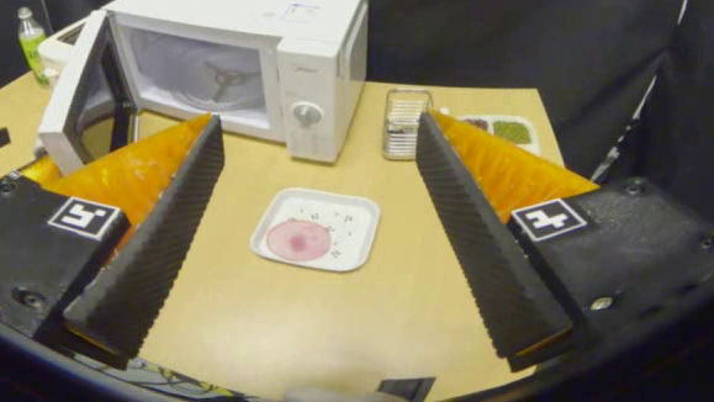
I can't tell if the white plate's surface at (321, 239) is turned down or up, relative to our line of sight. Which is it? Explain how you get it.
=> Normal (right, down, forward): [0.10, -0.54, -0.84]
Result: Up.
